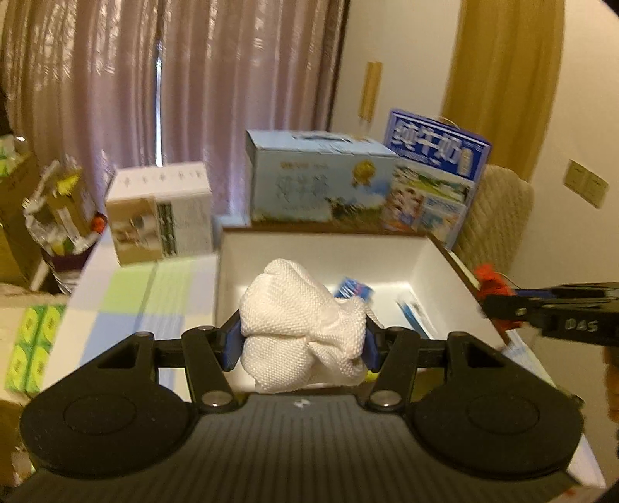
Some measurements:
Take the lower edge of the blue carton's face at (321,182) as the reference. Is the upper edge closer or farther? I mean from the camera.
Closer
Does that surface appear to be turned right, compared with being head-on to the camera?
Yes
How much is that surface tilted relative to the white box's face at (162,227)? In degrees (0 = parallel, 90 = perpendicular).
5 deg
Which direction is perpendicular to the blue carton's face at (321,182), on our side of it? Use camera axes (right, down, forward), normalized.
x=0.32, y=0.60, z=-0.73
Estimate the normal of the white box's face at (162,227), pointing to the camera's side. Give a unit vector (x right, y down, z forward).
x=0.40, y=0.59, z=-0.70
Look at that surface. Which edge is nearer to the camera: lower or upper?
The upper edge
